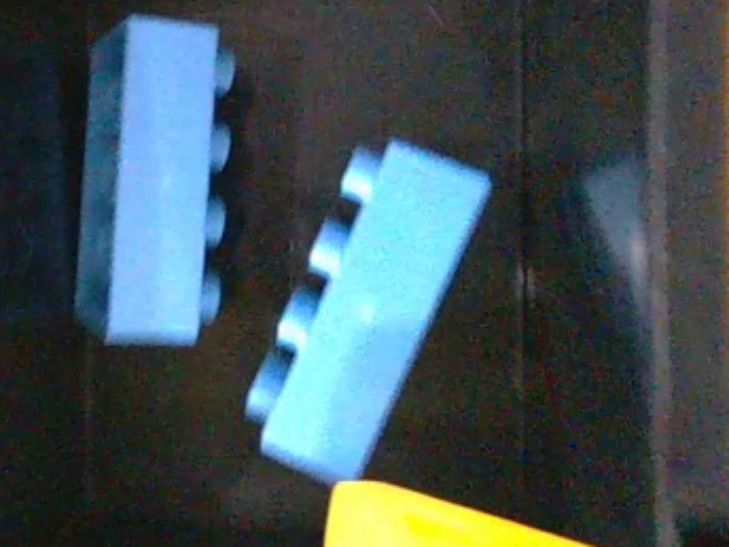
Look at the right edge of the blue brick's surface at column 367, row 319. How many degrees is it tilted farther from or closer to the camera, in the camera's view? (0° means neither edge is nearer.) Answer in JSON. {"direction": "farther", "degrees": 1}
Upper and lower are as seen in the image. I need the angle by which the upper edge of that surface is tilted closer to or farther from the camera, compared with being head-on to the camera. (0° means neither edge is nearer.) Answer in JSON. {"direction": "closer", "degrees": 7}
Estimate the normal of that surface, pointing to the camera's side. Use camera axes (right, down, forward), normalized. x=0.02, y=0.07, z=-1.00
